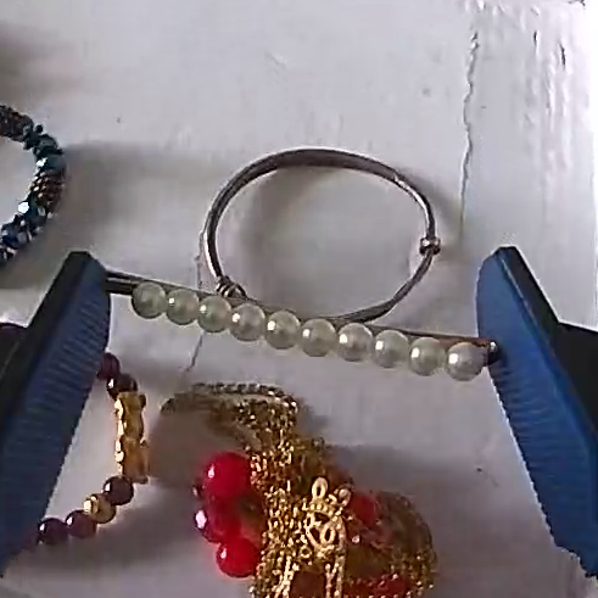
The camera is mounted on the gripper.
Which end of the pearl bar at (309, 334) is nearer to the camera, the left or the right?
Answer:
Right.
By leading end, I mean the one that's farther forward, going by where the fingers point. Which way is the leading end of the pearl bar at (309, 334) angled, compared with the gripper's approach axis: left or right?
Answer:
Left.
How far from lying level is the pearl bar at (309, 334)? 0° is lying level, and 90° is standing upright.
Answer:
2 degrees.
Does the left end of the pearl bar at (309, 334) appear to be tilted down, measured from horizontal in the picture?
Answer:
No.
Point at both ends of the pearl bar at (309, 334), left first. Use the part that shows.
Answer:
(130, 294) and (489, 364)
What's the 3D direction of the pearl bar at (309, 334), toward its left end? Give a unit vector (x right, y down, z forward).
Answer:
x=-0.97, y=-0.19, z=0.16
